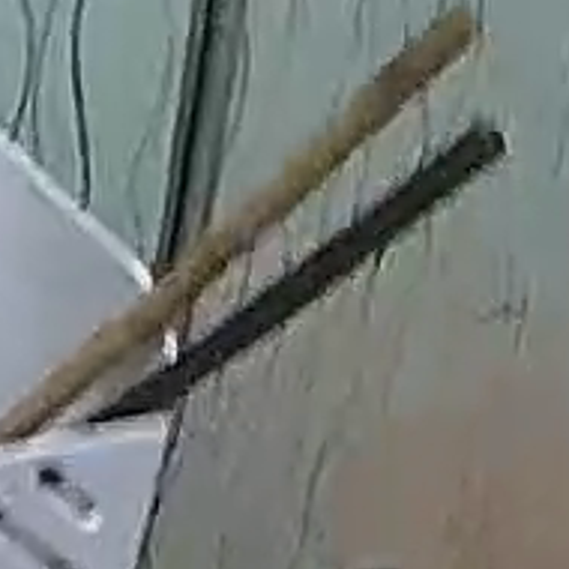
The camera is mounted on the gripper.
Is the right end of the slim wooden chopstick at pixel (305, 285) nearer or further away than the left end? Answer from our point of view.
Nearer.
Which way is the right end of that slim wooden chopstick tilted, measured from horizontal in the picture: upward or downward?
Upward.
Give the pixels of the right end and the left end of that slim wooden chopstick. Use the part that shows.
(500, 134) and (105, 431)
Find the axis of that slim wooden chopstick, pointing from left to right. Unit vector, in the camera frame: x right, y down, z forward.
(0.75, -0.54, -0.37)
